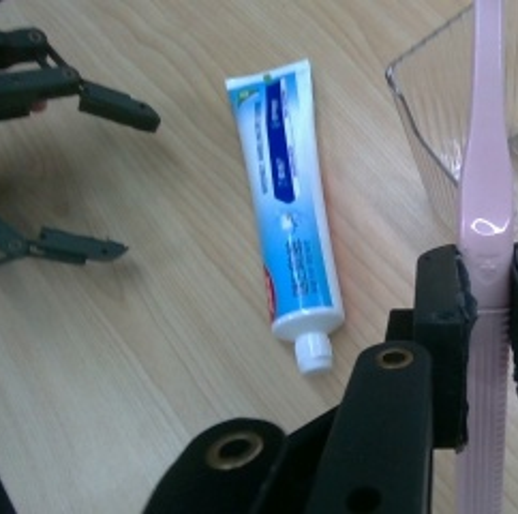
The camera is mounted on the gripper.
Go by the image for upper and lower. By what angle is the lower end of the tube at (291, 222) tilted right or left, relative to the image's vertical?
Right by 8°

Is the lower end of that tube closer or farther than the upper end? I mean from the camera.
Closer

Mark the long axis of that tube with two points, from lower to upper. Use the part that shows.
(313, 373) and (268, 61)

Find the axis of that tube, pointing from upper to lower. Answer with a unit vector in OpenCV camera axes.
x=0.09, y=0.87, z=-0.49

